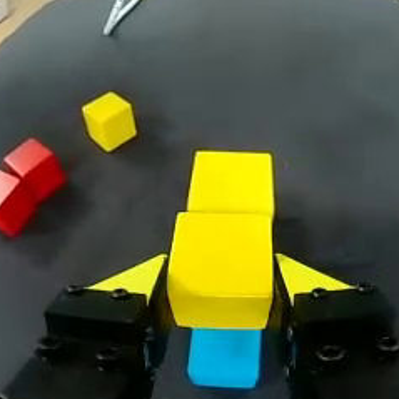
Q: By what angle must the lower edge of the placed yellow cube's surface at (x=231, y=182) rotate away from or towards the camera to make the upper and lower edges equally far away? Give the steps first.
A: Normal (right, down, forward): [-0.06, -0.60, -0.80]
Result: Turn it away from the camera by 40°
